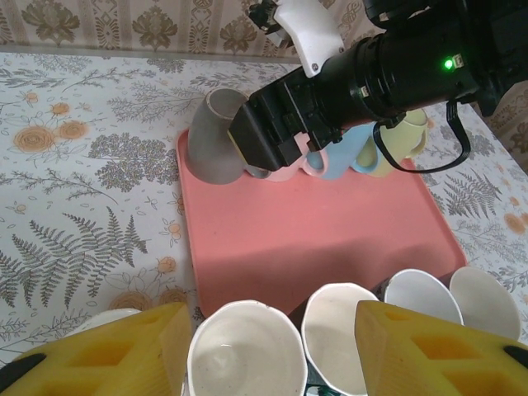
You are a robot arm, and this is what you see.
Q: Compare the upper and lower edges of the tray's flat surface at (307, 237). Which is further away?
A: upper
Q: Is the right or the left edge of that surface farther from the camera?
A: right
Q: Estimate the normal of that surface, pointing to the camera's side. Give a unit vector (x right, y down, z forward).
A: [0.28, -0.51, -0.81]
